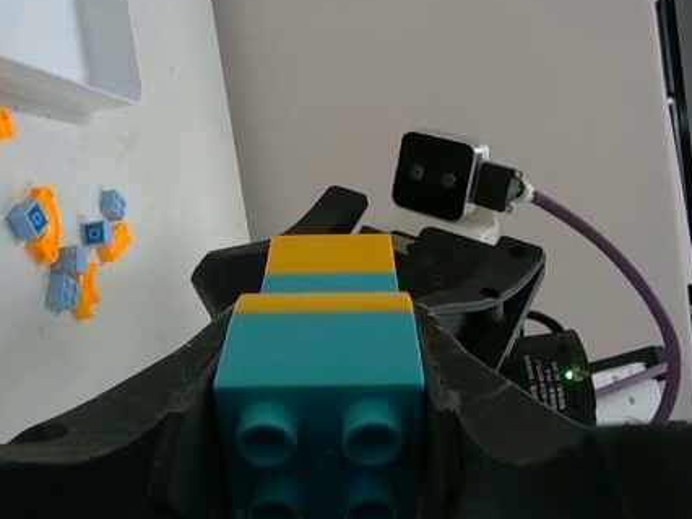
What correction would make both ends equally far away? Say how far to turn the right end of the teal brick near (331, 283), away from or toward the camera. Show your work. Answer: Ends: right (398, 282); left (263, 284)
Axis, left to right (right, down, forward): (1.00, -0.01, 0.04)
Result: turn it 1° toward the camera
